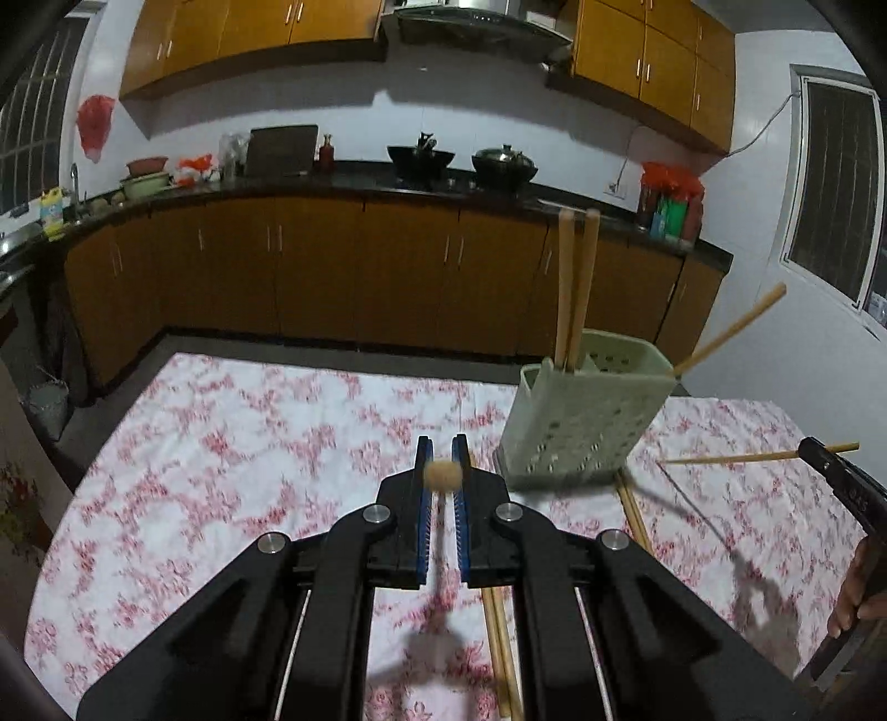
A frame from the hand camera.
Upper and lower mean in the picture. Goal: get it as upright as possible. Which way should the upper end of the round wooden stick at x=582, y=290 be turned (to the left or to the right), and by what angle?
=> turn it to the right by 8 degrees
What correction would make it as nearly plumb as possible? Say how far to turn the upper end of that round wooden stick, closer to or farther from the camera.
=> turn it farther from the camera by 27 degrees
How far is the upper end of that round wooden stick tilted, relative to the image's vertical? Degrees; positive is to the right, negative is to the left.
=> 8
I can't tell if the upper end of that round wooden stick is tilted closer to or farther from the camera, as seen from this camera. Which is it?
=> closer to the camera
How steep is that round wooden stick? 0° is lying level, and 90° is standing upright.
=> 62 degrees
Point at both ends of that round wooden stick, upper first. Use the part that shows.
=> x=591, y=209 and x=568, y=371
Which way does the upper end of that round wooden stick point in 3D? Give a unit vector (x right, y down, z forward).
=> [-0.18, -0.59, -0.79]
